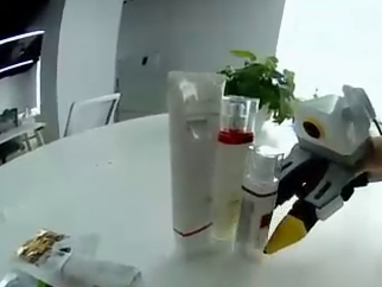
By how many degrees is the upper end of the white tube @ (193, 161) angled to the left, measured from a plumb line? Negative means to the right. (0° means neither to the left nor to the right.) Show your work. Ends: upper (200, 71); lower (190, 253)
Axis, lower to upper (right, down, forward): x=0.04, y=-0.98, z=-0.18
Up: x=0.03, y=-0.97, z=-0.25
Result: -1
